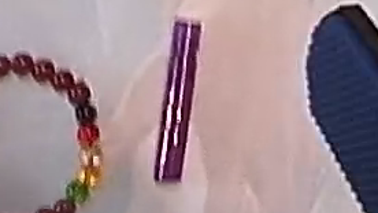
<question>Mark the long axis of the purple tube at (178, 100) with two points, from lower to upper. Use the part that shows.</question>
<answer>(166, 184) and (188, 16)</answer>
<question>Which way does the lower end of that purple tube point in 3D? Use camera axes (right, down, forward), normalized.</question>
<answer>x=-0.11, y=0.99, z=0.02</answer>
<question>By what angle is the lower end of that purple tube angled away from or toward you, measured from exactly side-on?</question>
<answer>1° away.</answer>
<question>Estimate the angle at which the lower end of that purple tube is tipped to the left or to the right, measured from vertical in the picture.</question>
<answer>8° left.</answer>
